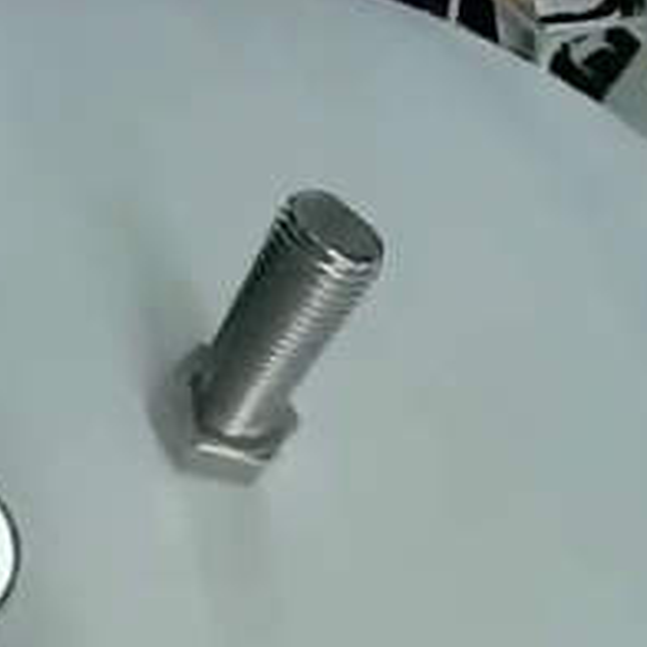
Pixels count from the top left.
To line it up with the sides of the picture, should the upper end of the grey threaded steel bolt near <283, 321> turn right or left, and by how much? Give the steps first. Ends: upper <344, 201>; lower <217, 441>
Result: Turn it 28 degrees left
